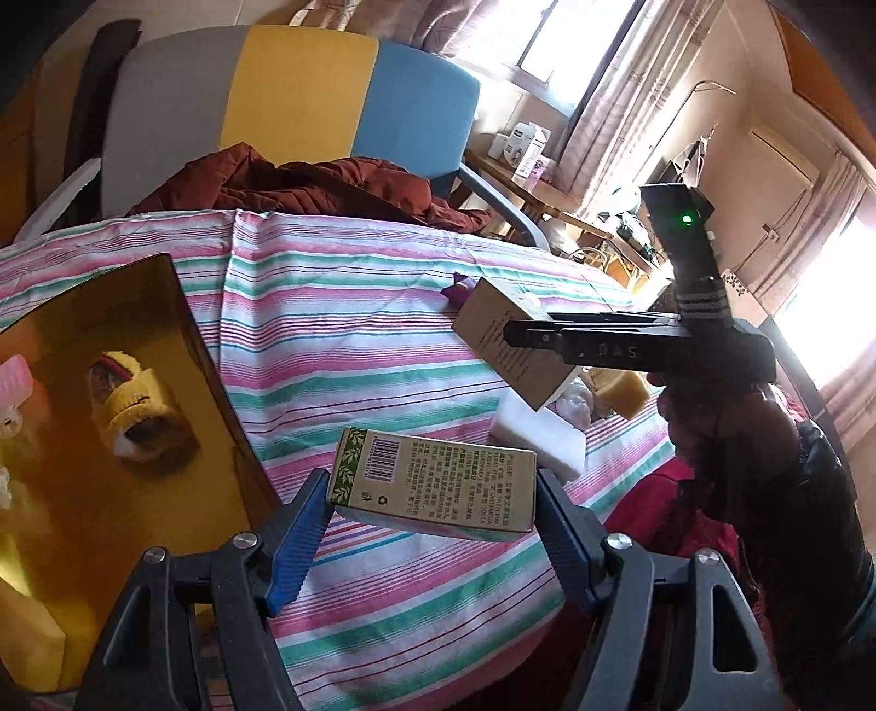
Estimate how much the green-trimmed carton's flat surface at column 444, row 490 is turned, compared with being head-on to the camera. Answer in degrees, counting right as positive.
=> 2
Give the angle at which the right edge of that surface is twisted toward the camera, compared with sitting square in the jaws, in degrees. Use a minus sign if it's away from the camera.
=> 1
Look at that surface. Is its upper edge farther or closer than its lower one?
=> farther
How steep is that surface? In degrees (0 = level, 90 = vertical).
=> 22°
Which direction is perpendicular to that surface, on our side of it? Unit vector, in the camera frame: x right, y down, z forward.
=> (0.01, -0.65, -0.76)
